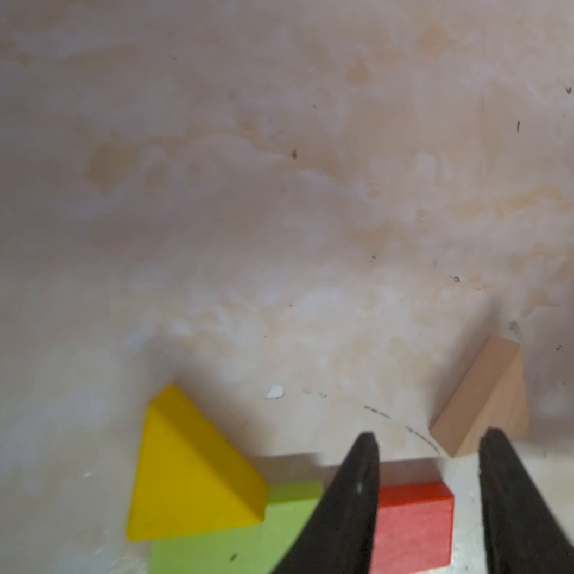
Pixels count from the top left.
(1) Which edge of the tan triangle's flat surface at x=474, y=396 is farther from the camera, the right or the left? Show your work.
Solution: Normal (right, down, forward): x=-0.71, y=-0.65, z=-0.28
Result: the left edge
